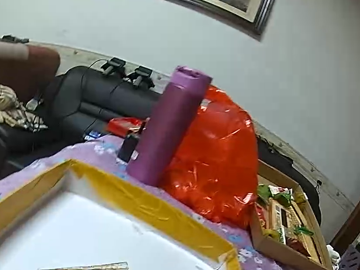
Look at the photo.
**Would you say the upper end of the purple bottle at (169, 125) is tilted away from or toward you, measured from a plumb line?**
away

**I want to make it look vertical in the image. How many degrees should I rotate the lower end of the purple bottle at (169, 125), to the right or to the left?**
turn it 26 deg right

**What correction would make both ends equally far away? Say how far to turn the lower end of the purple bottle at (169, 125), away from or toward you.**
turn it 1 deg away from me

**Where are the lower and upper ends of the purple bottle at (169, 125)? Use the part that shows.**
(140, 182) and (196, 69)

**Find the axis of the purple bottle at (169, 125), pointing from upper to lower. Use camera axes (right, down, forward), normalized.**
[-0.46, 0.89, 0.00]

